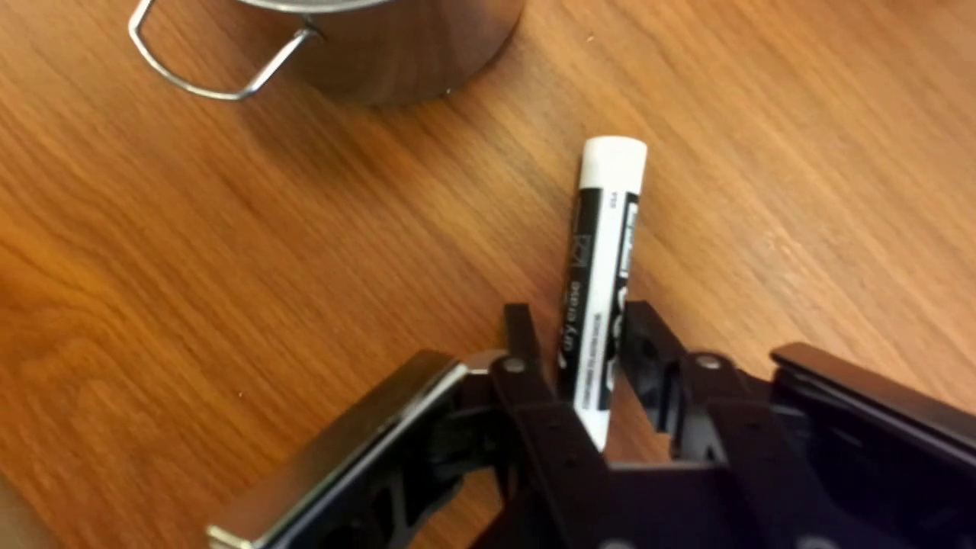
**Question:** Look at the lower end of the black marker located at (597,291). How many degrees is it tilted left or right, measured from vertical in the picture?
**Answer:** 6° left

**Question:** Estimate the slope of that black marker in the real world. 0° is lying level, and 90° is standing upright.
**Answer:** 3°

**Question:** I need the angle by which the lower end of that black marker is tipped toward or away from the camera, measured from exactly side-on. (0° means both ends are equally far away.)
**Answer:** 2° away from the camera

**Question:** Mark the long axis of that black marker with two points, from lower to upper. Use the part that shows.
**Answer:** (580,447) and (613,135)

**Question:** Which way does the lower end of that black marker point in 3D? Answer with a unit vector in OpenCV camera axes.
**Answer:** (-0.10, 0.99, 0.02)

